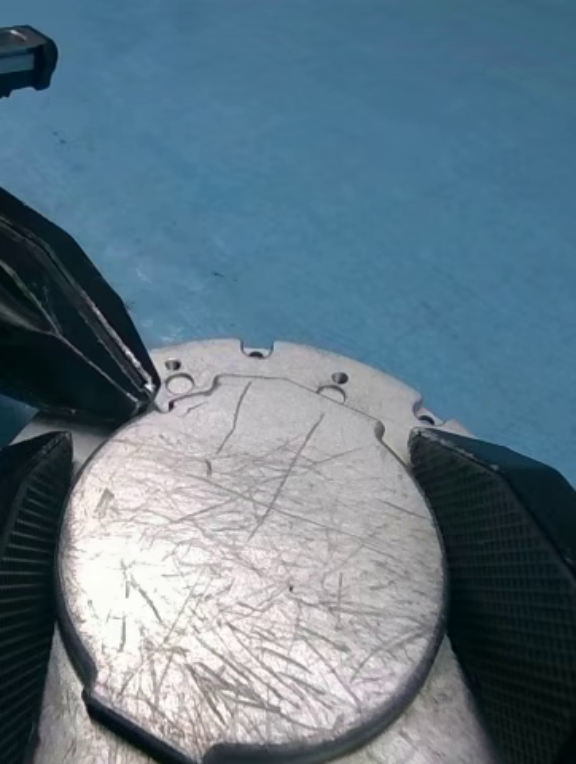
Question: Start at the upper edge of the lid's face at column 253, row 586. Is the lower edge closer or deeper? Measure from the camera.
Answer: closer

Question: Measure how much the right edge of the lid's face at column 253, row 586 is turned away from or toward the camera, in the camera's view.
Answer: away from the camera by 6 degrees

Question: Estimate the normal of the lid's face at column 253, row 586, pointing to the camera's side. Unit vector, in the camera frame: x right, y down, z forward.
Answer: (0.12, -0.72, -0.68)

